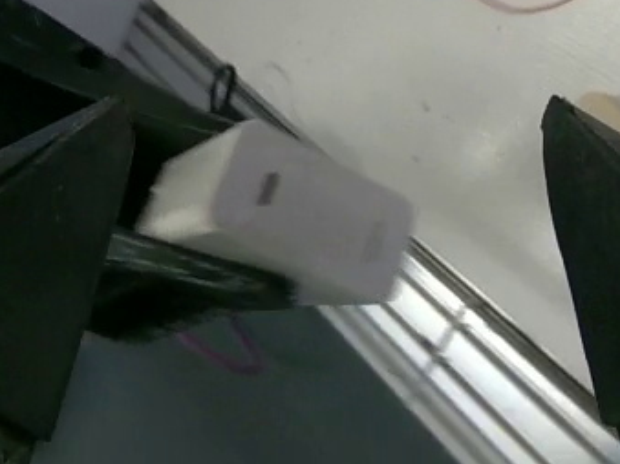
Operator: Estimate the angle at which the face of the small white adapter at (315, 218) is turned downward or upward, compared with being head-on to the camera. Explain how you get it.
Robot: Normal (right, down, forward): x=0.46, y=0.08, z=-0.88
Result: Down by 4°
